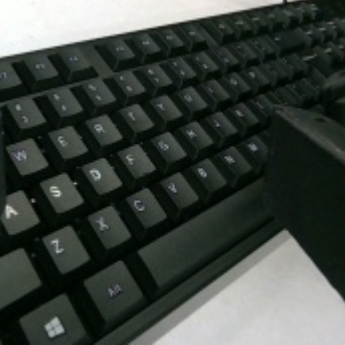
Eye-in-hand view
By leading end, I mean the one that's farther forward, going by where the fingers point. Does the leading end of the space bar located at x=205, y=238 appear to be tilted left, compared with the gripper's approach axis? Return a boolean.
false

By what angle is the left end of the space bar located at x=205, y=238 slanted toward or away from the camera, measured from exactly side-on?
toward by 42°

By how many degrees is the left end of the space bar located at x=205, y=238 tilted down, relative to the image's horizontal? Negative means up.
34

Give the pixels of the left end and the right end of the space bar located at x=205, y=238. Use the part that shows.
x=140, y=283 and x=271, y=193

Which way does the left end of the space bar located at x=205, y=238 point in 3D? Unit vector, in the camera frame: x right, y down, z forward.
[-0.67, 0.34, -0.66]

